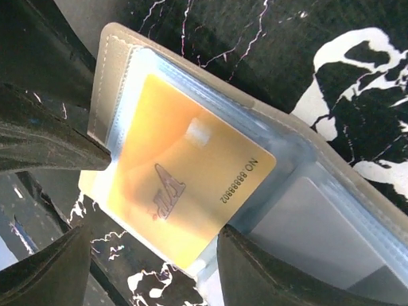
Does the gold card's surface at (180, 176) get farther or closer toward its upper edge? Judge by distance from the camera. Closer
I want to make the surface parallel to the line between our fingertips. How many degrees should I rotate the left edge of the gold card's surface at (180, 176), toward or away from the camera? Turn it 33 deg toward the camera
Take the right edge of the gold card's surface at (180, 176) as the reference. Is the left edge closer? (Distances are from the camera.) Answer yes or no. No
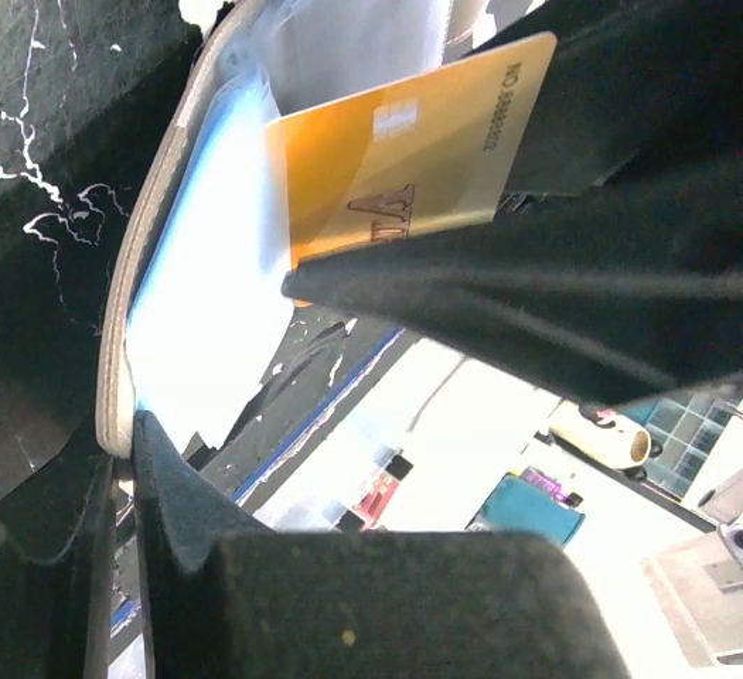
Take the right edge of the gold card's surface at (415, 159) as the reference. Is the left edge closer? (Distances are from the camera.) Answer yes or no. Yes
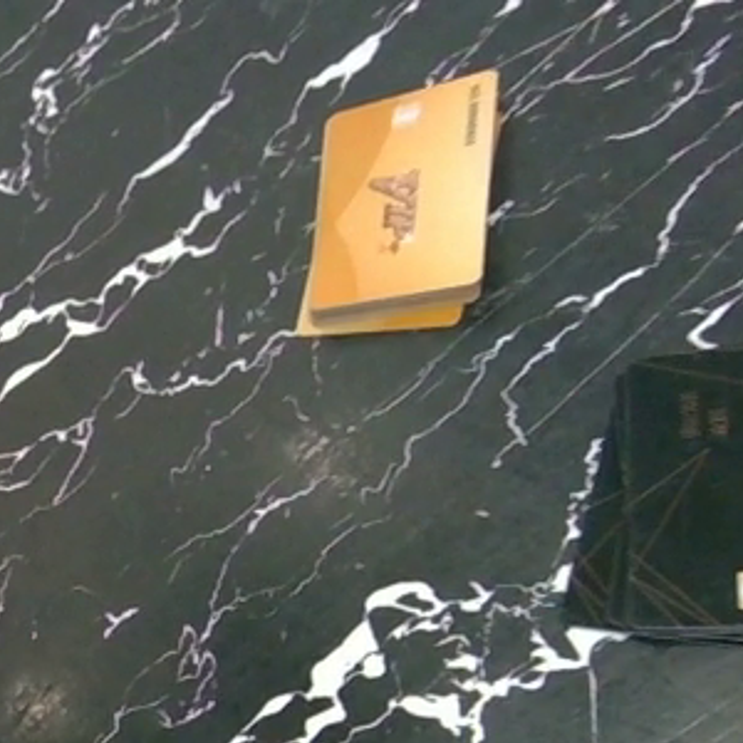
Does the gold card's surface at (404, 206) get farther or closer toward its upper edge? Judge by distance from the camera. Farther
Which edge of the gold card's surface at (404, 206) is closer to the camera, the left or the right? Right
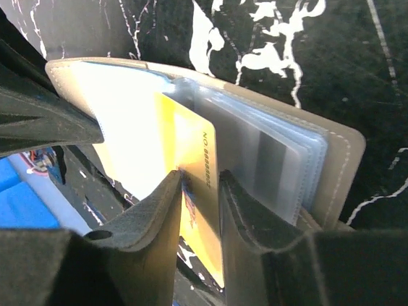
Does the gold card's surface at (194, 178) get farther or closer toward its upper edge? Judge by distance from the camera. Closer
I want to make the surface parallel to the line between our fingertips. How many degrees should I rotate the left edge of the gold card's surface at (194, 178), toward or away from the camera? Turn it 52 deg toward the camera
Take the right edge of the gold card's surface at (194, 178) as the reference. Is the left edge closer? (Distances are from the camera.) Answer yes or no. No
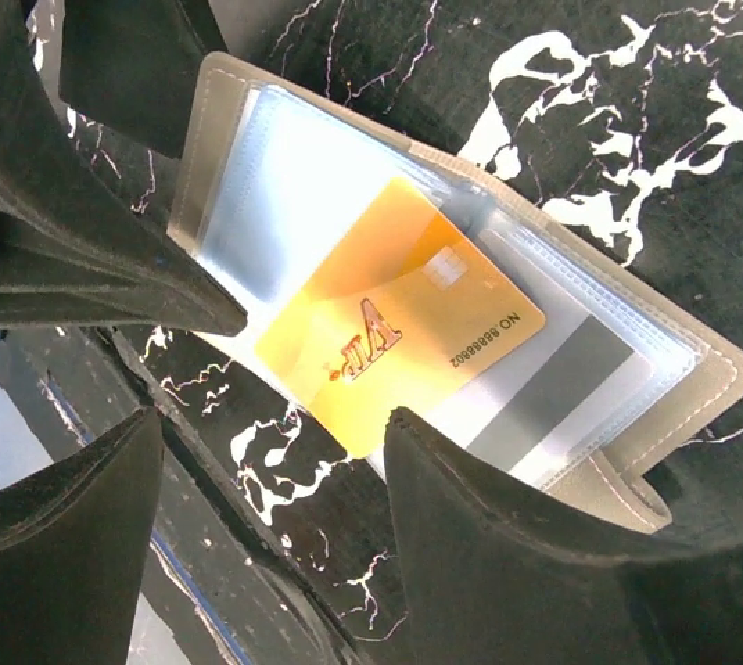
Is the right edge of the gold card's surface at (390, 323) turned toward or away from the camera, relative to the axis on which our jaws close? Toward
